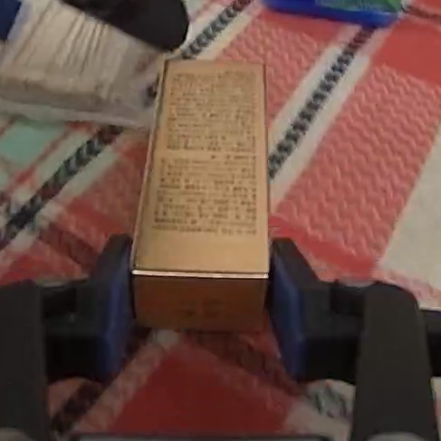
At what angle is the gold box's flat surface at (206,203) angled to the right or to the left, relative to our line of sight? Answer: 1° left.
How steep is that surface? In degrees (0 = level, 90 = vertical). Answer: 4°.
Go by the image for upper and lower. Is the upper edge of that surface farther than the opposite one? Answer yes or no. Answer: Yes.
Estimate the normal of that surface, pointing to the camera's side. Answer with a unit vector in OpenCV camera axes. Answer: x=0.00, y=-0.67, z=-0.74
